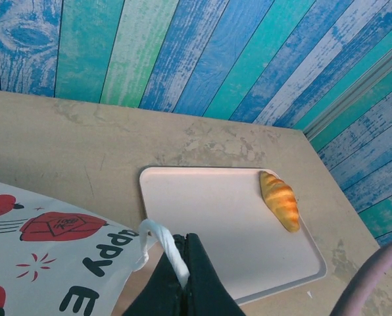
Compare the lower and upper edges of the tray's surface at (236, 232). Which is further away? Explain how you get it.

Normal (right, down, forward): [0.45, -0.60, -0.67]
Result: Upper

